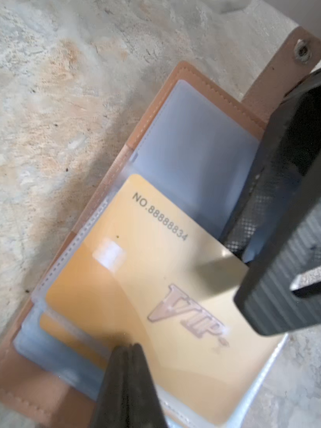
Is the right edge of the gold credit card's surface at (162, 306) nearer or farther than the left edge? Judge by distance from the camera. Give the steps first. Normal (right, down, forward): (0.15, -0.02, -0.99)
Result: farther
